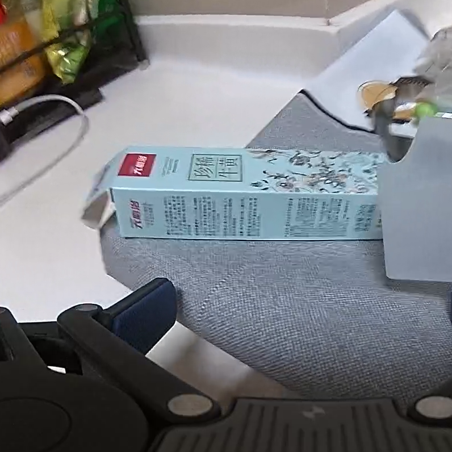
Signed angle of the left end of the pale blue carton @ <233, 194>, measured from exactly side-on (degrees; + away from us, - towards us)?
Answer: 5
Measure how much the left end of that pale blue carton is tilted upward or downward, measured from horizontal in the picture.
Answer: 0°
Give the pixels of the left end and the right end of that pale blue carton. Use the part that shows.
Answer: <83, 194> and <384, 194>
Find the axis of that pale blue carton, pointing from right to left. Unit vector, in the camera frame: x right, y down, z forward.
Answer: [-1.00, 0.00, 0.09]
